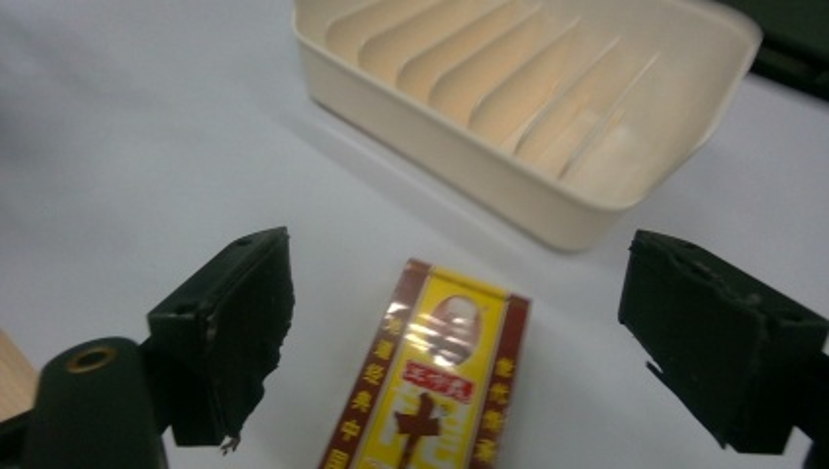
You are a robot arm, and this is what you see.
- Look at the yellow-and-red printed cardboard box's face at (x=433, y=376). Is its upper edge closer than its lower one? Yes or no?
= no
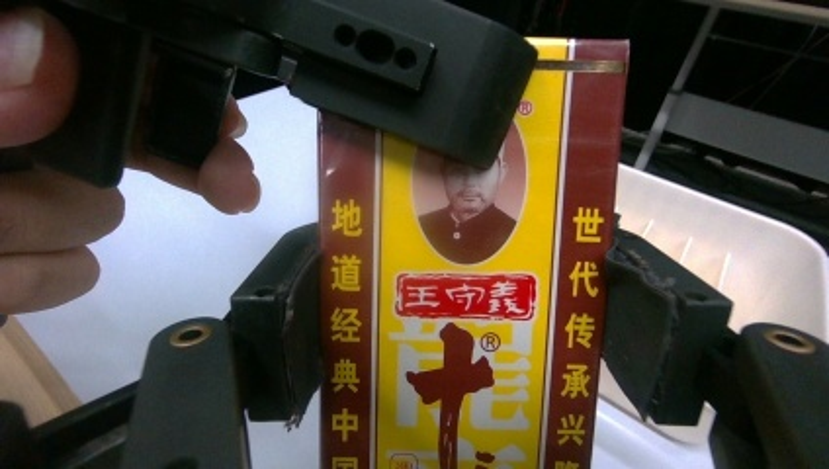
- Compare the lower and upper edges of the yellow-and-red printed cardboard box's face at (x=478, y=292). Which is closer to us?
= upper
